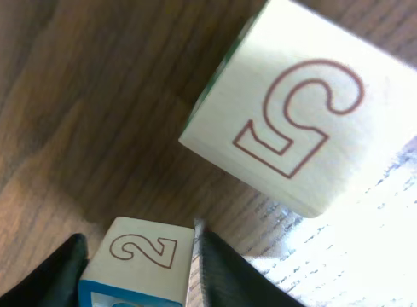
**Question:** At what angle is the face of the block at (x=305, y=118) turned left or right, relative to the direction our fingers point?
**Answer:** 16 degrees left

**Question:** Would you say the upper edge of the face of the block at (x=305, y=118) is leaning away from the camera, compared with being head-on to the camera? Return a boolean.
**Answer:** false

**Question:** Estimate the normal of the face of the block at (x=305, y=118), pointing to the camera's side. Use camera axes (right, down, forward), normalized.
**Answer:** [-0.07, 0.37, -0.93]

